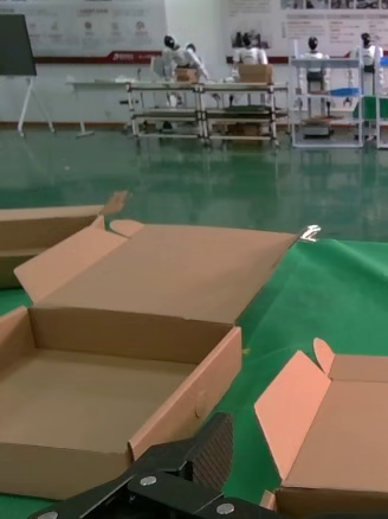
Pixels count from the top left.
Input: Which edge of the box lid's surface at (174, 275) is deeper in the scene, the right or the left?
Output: the left edge
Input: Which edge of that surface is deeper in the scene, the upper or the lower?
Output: the upper edge
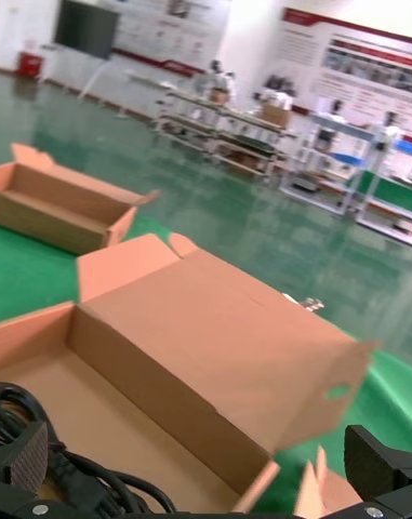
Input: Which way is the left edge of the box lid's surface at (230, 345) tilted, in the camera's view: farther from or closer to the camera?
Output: closer to the camera
